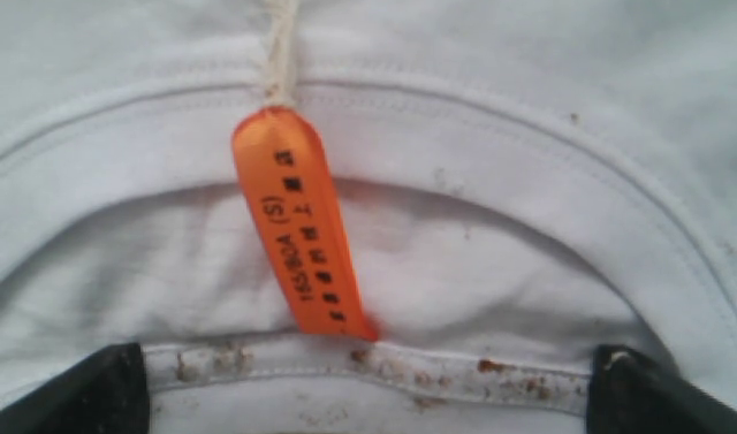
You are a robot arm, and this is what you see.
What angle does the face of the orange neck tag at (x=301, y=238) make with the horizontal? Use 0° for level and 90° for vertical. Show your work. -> Normal (right, down, forward): (-0.06, 0.45, -0.89)
Up: (-0.01, 0.24, -0.97)
Result: 13°
